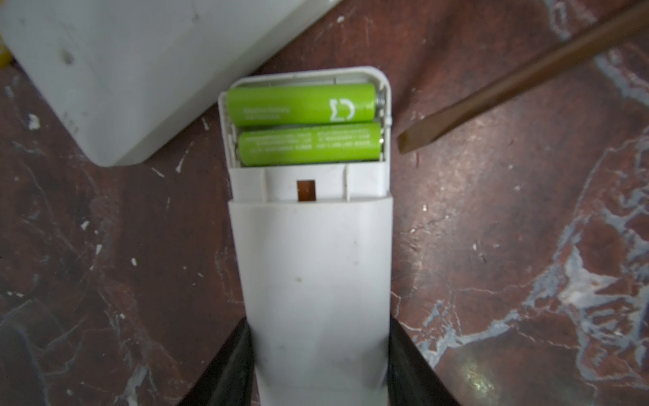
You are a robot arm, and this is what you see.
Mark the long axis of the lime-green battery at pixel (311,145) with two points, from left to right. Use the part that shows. (237,150) and (382,141)
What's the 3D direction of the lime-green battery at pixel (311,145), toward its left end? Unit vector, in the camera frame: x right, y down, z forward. x=-1.00, y=0.04, z=0.06
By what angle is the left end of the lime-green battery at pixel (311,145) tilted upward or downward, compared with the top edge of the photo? Down by 3 degrees
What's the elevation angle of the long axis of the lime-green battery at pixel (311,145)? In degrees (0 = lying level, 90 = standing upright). 3 degrees
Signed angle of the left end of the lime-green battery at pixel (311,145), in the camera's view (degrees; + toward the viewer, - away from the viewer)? -6
